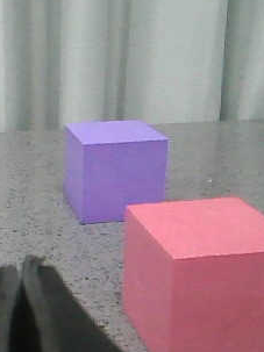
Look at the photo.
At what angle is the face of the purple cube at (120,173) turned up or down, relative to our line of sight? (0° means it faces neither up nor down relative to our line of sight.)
20 degrees down.

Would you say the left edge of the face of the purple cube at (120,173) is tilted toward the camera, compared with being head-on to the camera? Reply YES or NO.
YES

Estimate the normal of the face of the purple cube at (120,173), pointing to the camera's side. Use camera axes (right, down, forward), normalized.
(0.30, 0.33, -0.89)

